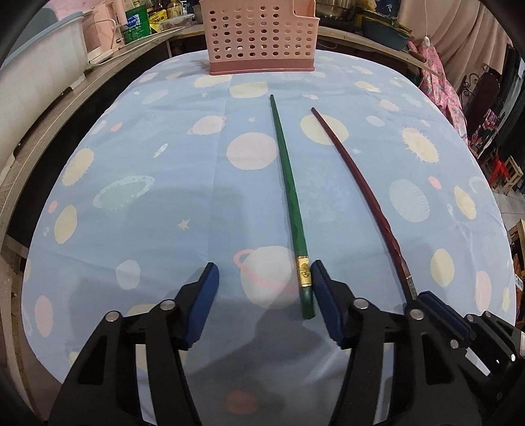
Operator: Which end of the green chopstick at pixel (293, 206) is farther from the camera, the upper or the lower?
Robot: upper
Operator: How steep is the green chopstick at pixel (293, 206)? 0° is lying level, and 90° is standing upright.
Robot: 1°
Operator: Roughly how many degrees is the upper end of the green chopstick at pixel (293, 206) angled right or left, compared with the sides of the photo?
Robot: 10° left
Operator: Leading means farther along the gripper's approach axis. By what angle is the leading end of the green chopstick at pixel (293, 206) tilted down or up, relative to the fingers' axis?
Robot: 45° up
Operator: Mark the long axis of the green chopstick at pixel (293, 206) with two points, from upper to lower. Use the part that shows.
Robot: (270, 94) and (309, 319)
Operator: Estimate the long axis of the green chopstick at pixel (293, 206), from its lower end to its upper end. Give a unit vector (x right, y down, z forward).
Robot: x=-0.07, y=-0.87, z=0.50
